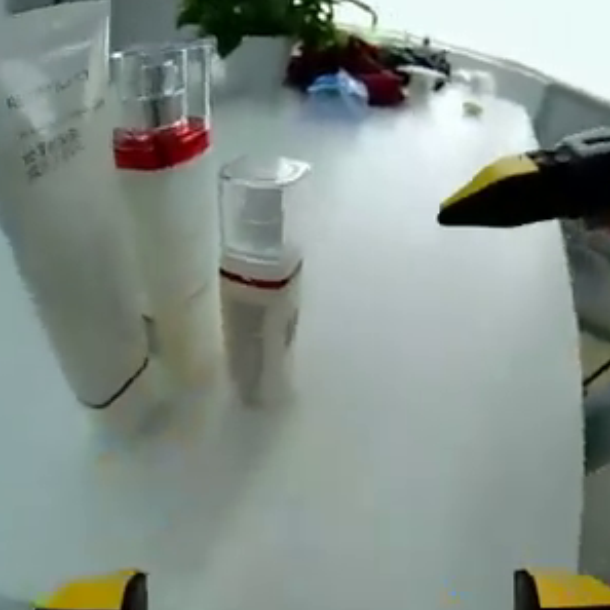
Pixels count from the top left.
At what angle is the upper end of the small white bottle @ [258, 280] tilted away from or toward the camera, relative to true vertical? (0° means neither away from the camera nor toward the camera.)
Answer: 3 degrees away
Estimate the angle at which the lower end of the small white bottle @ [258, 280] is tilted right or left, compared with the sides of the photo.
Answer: 1 degree left
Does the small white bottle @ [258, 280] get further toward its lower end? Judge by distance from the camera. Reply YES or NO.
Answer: YES
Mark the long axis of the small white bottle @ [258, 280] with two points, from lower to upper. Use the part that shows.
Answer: [257, 405] and [262, 157]
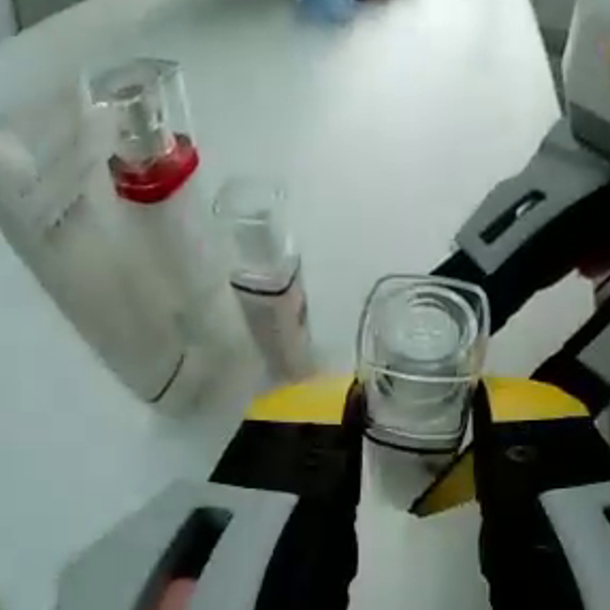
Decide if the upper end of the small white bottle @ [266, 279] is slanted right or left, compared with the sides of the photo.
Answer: left
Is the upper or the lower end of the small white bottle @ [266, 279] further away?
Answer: lower
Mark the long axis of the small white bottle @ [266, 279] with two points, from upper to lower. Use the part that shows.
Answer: [241, 177] and [296, 380]
